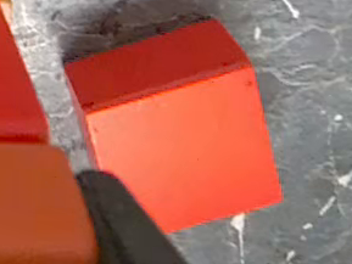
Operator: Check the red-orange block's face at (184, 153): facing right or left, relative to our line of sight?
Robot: right
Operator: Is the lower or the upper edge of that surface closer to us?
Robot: the upper edge
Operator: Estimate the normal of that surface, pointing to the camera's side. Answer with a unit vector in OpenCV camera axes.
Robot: [0.33, 0.59, -0.74]
